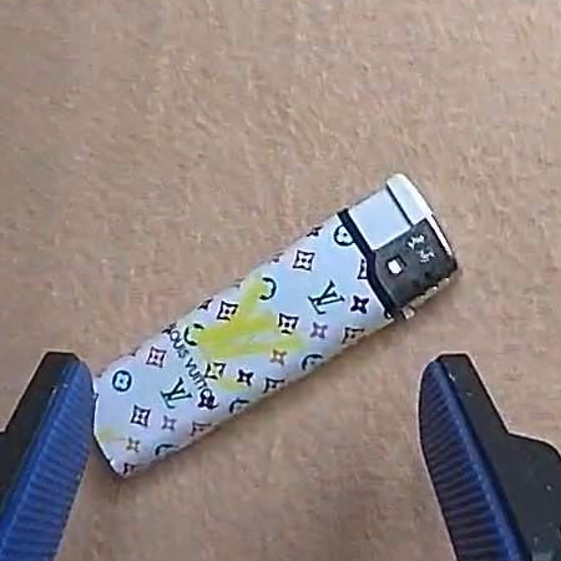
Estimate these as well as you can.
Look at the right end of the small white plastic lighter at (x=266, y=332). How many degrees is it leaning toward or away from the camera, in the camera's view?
13° toward.
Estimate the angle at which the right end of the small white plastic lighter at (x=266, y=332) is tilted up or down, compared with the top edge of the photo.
33° up.
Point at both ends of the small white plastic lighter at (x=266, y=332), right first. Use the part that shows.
(x=439, y=217) and (x=90, y=440)
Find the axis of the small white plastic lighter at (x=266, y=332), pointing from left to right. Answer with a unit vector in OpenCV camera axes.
[0.82, -0.54, -0.17]
